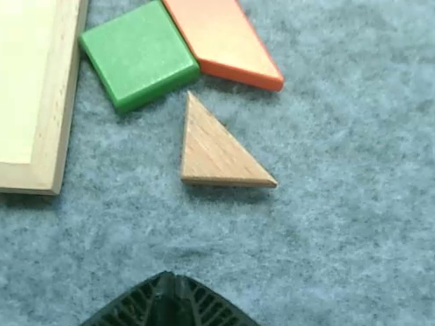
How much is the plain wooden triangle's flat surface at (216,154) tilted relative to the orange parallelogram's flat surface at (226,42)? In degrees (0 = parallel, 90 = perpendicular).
1 deg

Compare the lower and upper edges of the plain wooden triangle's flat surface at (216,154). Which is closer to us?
Lower

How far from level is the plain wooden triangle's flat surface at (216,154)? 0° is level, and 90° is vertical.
2 deg

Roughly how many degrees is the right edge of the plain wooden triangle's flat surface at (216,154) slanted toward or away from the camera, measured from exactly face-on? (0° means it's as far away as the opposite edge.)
1 deg away

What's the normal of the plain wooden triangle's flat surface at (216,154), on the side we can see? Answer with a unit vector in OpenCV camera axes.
(0.02, -0.34, -0.94)

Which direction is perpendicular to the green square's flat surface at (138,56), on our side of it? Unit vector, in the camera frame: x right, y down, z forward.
(0.03, -0.32, -0.95)

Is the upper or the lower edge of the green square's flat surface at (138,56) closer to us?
Lower

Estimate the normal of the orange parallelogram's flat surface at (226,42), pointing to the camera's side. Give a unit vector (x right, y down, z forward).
(0.04, -0.35, -0.94)

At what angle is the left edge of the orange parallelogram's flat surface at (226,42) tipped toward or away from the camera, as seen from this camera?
4 deg toward

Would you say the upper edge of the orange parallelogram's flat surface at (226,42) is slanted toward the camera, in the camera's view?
No

